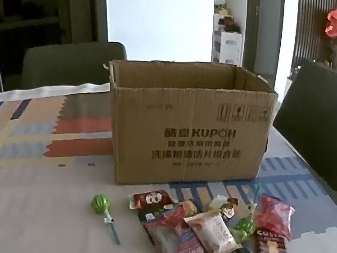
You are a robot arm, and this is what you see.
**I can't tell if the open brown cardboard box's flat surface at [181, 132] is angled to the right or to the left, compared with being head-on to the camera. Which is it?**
right

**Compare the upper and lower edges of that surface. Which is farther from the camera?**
lower

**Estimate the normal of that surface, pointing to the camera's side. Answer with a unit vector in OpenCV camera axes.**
[0.16, 0.47, -0.87]

